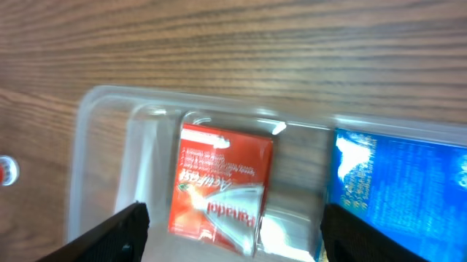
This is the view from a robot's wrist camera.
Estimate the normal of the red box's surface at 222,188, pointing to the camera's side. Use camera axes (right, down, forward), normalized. x=-0.26, y=0.05, z=-0.96
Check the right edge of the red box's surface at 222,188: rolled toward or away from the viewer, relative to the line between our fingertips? toward the viewer
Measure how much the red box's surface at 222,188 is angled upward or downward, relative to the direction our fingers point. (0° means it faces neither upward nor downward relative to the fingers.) upward by 22°
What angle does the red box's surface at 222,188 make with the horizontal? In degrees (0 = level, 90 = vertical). 1°
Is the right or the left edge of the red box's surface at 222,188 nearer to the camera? the right edge
